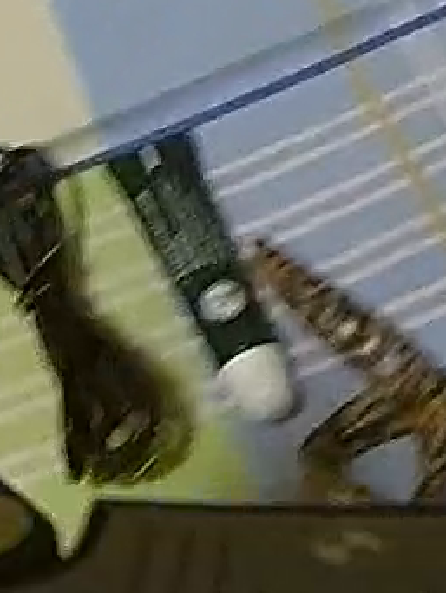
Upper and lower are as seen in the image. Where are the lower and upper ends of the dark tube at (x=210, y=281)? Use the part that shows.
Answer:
(x=279, y=420) and (x=144, y=141)
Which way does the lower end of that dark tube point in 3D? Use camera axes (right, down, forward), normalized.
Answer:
x=0.37, y=0.79, z=-0.49
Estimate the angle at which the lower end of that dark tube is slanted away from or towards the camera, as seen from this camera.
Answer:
31° towards
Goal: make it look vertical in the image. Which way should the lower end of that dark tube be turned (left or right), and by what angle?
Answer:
turn it 26° left
